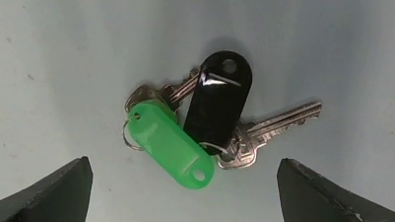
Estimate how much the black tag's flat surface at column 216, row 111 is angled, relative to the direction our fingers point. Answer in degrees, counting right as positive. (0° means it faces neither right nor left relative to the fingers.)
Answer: -22
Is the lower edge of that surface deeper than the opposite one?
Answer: yes
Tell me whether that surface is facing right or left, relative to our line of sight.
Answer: left
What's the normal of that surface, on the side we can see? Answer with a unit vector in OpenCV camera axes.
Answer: x=-0.31, y=0.32, z=-0.90
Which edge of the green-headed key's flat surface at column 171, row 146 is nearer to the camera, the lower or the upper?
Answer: upper
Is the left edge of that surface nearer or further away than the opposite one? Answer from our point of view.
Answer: further away
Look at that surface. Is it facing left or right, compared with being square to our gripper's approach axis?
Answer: left
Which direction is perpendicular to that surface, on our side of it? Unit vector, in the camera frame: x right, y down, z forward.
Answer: x=-0.25, y=0.22, z=-0.94
